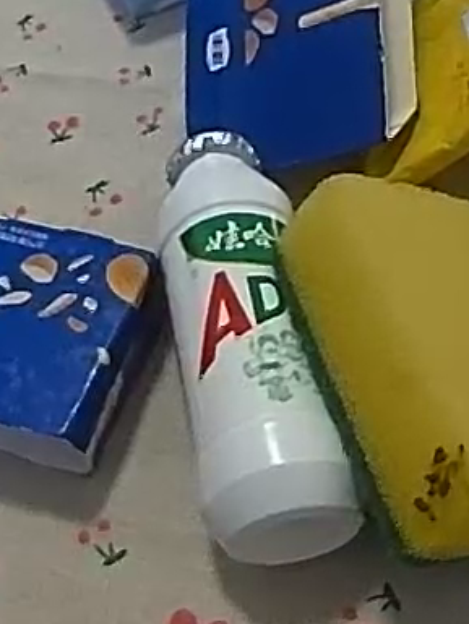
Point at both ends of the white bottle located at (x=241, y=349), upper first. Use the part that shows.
(x=201, y=133) and (x=285, y=564)
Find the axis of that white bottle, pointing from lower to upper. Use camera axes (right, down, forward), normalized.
x=-0.15, y=-0.80, z=0.58
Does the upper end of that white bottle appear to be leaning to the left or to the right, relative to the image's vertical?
To the left.
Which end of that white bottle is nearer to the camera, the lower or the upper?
The lower end.
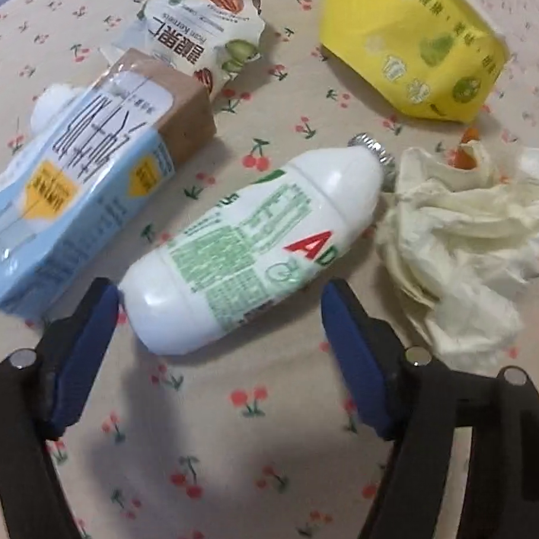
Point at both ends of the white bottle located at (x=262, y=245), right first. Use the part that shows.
(x=387, y=153) and (x=133, y=329)
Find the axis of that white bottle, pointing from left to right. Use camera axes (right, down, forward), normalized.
x=0.81, y=-0.57, z=0.15
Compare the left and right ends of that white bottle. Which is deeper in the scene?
The right end.
